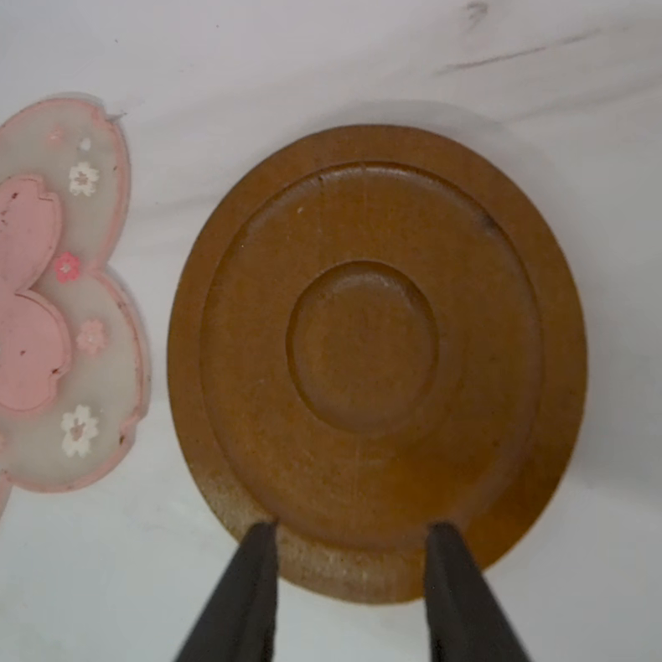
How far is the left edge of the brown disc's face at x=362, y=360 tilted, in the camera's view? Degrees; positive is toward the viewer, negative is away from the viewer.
-14
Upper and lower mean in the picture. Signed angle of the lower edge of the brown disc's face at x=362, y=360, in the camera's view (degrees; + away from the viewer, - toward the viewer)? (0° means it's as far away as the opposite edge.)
3
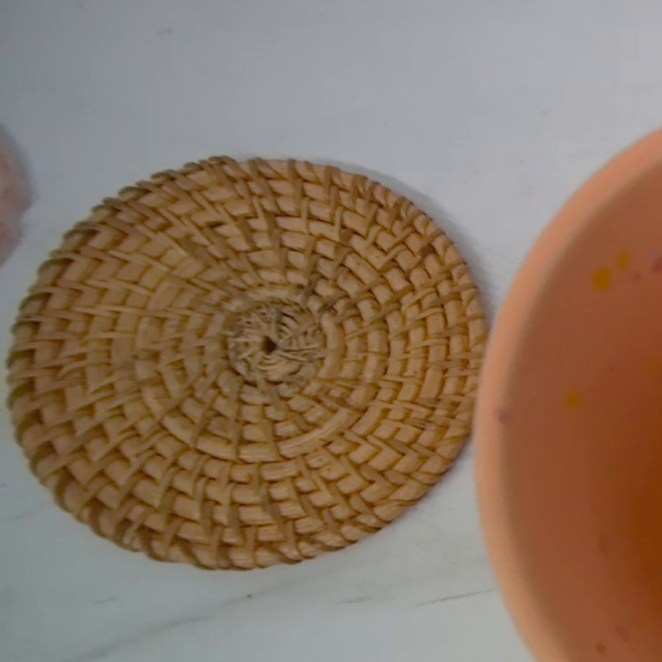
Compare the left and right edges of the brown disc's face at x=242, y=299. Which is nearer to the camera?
Right.
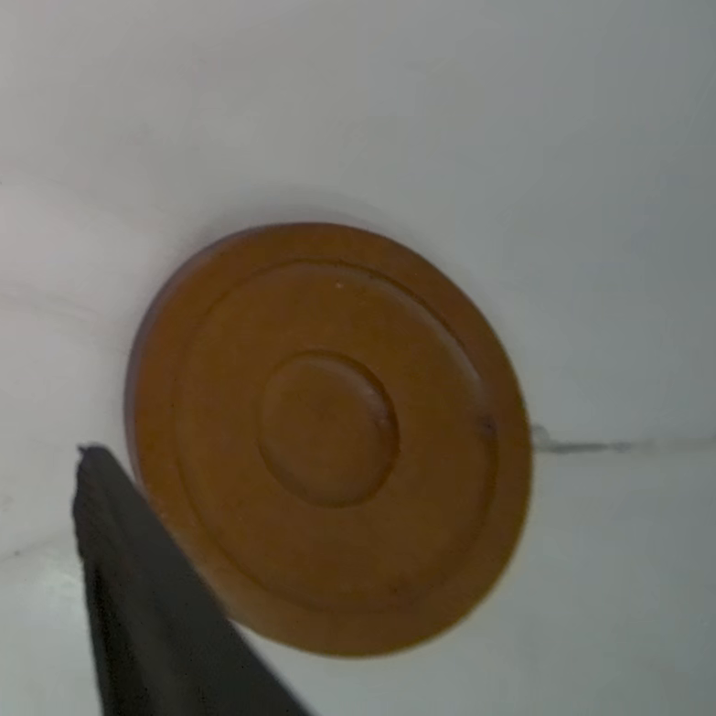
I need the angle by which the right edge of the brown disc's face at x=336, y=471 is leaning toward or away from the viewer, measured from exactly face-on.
Away by 26 deg.
